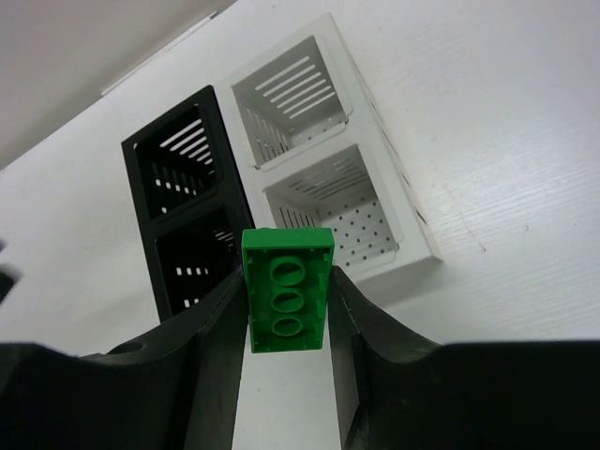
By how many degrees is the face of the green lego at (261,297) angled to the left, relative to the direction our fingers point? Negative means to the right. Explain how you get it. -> Normal (right, down, forward): x=0.10, y=0.52, z=-0.85
Fingers: x=0.00, y=-0.76, z=0.65
Result: -6
